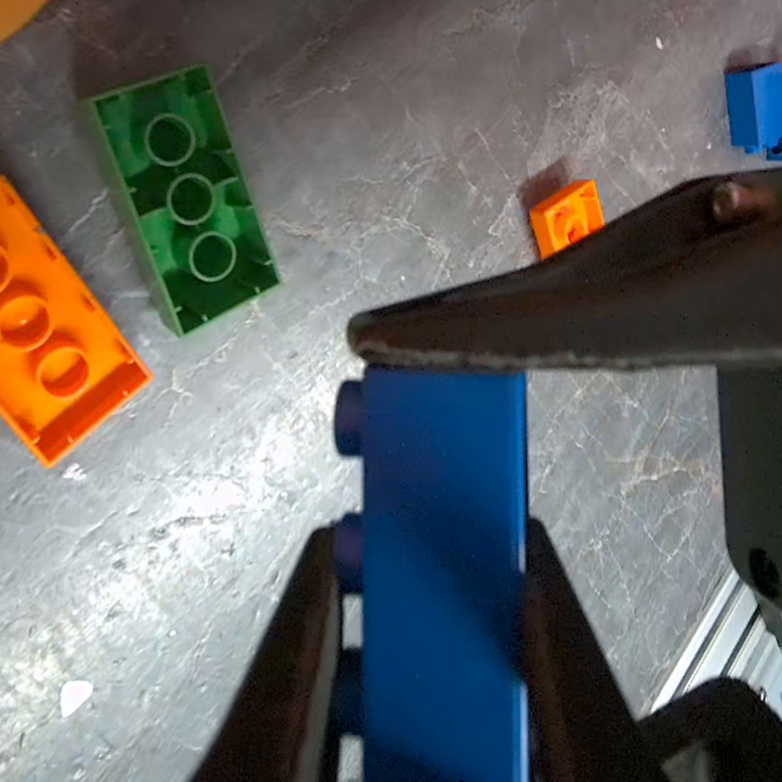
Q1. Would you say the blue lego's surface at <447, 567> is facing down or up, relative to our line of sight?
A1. down

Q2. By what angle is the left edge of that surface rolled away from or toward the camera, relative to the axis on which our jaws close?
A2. away by 8°

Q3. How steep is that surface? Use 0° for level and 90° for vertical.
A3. 44°

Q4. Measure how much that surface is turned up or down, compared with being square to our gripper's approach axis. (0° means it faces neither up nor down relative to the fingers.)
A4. up by 32°

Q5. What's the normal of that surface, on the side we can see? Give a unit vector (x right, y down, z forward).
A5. [-0.18, 0.19, -0.96]

